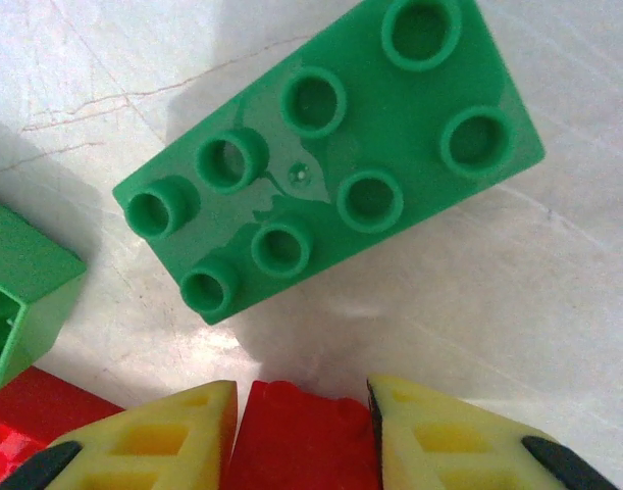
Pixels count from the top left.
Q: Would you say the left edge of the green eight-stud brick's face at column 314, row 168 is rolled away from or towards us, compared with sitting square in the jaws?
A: Away.
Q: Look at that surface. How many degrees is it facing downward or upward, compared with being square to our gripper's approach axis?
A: 6° up.
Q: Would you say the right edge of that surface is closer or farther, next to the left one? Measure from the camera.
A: Closer.
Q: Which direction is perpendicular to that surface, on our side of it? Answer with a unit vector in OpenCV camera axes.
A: [-0.19, 0.33, -0.92]
